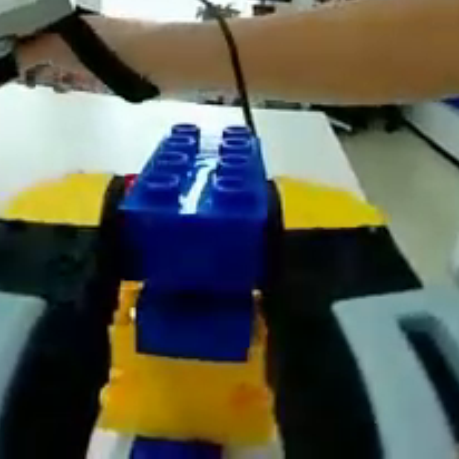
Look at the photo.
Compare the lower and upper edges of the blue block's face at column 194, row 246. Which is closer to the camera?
Upper.
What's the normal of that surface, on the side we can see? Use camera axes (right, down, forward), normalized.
x=-0.06, y=0.57, z=-0.82
